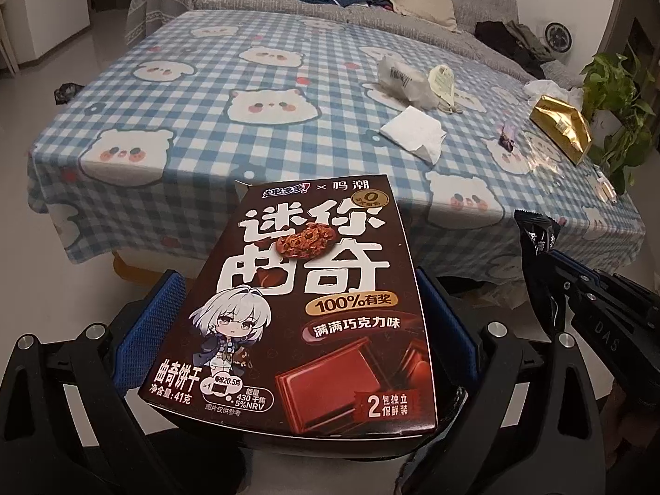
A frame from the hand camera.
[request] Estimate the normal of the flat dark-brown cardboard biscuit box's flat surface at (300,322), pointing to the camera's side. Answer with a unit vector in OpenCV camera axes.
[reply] [-0.03, -0.78, -0.63]
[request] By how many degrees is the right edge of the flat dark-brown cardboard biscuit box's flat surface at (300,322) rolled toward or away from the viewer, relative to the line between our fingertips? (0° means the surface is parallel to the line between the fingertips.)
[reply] 6° toward the viewer
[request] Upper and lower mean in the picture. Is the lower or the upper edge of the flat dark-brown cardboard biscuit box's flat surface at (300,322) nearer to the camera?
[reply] the lower edge
